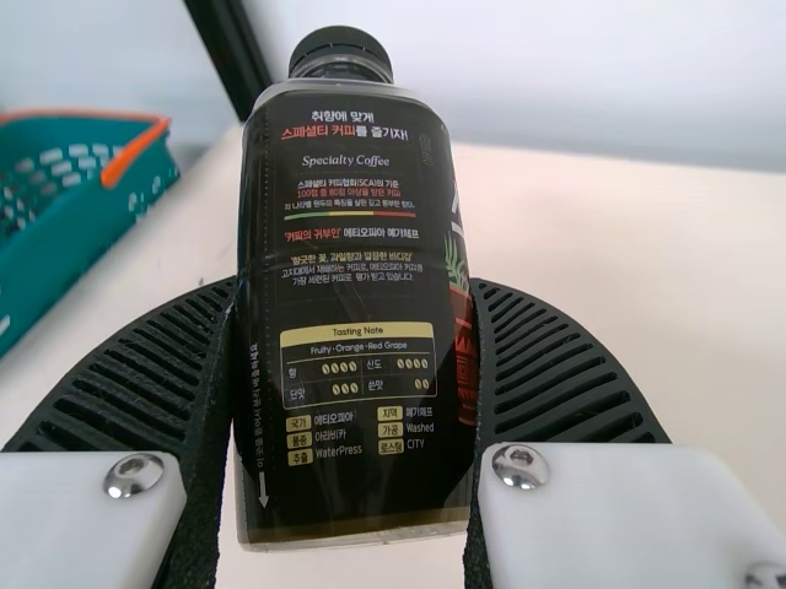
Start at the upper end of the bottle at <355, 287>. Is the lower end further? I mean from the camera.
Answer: No
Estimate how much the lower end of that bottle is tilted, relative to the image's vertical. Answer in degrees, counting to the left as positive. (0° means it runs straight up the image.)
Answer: -3
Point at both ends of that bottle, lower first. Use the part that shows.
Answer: <367, 542> and <342, 27>
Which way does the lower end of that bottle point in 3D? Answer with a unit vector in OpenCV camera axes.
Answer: x=0.07, y=0.96, z=-0.28
